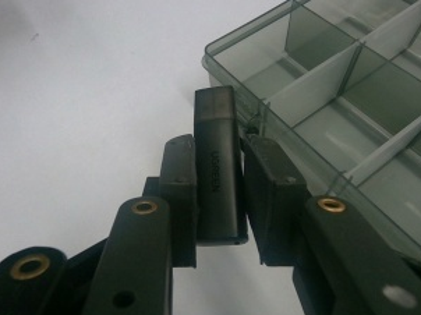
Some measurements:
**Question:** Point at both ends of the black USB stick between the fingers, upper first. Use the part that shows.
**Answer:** <213, 87> and <222, 243>

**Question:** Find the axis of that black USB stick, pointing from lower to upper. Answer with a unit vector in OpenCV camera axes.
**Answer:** (-0.04, -0.88, 0.47)

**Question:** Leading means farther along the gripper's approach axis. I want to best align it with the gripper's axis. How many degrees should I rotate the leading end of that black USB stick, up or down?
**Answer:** Turn it down by 47 degrees

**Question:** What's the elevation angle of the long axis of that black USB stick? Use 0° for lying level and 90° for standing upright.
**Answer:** 2 degrees

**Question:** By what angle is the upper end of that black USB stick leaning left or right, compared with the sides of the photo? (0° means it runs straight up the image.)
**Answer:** Left by 3 degrees

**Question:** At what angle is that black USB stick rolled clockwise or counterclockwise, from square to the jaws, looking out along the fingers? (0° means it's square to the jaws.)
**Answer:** Counterclockwise by 2 degrees

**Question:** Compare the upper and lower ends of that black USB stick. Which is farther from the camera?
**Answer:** Upper

